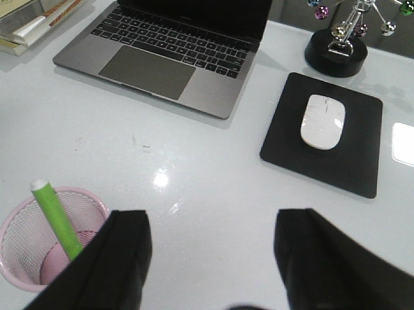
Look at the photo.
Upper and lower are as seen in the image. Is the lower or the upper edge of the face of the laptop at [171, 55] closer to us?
lower
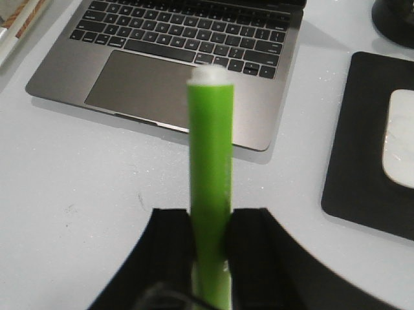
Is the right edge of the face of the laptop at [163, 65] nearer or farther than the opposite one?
nearer
